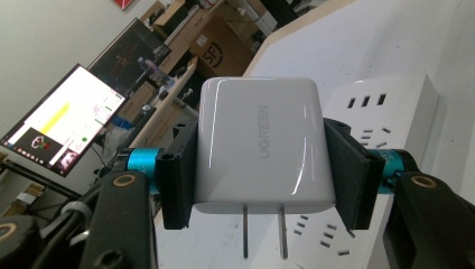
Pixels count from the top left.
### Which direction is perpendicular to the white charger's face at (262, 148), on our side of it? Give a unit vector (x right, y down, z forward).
(-0.05, -0.41, -0.91)

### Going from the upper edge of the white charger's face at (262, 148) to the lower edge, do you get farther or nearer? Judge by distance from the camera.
nearer

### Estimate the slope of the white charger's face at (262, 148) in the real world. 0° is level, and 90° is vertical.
48 degrees

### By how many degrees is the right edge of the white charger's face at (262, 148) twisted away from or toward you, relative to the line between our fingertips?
toward by 3 degrees

